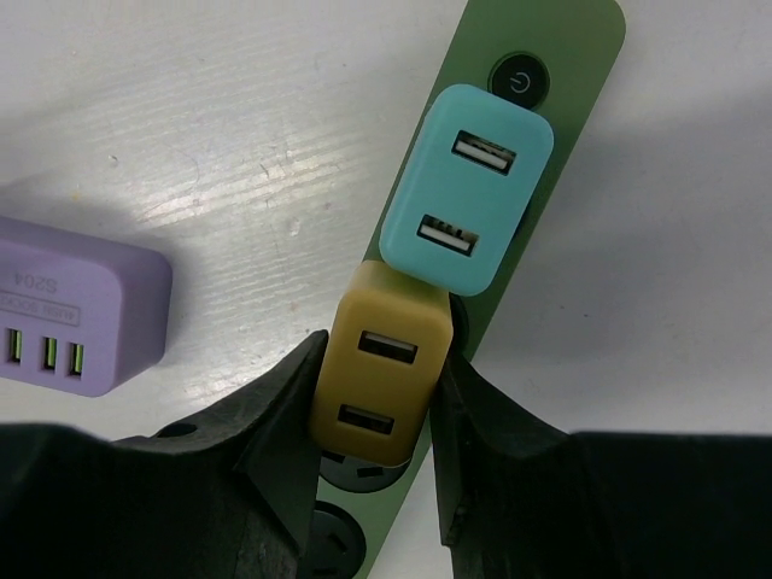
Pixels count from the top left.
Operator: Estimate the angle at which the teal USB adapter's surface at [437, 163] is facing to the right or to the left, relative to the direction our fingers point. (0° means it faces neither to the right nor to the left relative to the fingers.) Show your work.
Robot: Normal (right, down, forward): (-0.07, 0.21, -0.98)
Fingers: (0.02, -0.77, 0.64)
Result: 3° to the left.
